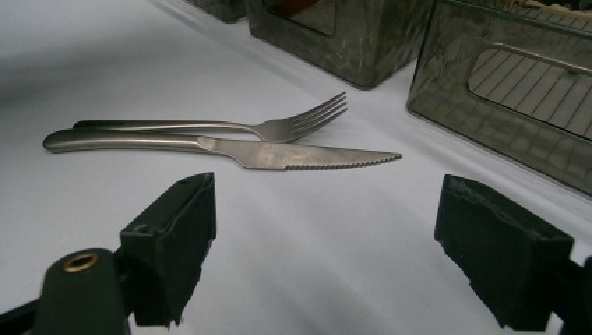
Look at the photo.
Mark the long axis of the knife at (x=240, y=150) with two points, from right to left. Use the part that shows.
(x=400, y=165) and (x=44, y=132)
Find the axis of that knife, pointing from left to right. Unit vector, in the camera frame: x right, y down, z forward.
[0.99, 0.10, -0.11]
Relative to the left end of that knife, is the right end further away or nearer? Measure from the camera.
nearer
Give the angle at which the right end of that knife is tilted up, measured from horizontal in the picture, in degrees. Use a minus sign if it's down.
-5
